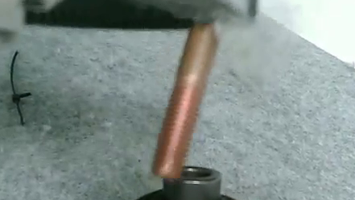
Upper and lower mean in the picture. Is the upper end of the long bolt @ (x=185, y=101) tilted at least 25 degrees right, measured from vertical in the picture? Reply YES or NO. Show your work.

Ends: upper (x=206, y=22); lower (x=164, y=178)
Result: NO

